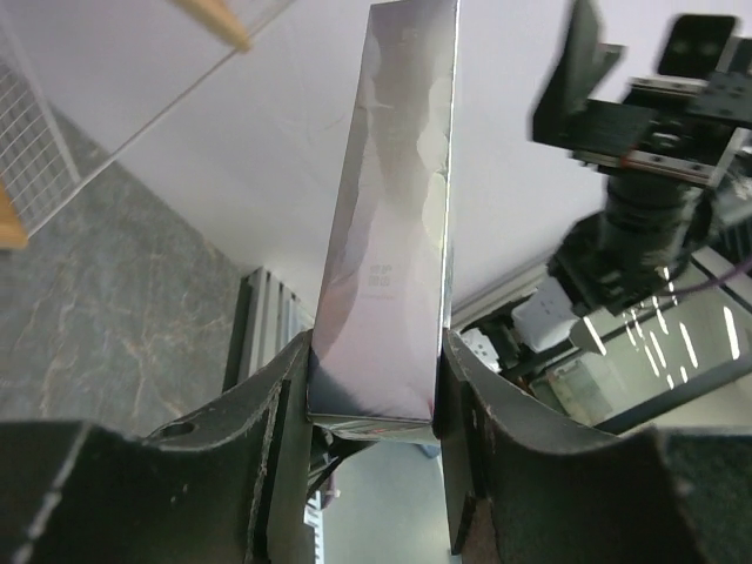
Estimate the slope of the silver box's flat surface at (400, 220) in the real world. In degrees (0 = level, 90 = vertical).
71°
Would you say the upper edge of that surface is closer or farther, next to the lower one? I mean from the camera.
farther
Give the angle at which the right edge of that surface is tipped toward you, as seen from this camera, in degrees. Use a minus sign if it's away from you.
7
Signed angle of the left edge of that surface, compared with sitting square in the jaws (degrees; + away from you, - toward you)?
8
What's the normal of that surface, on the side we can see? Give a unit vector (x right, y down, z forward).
[-0.15, -0.43, -0.89]
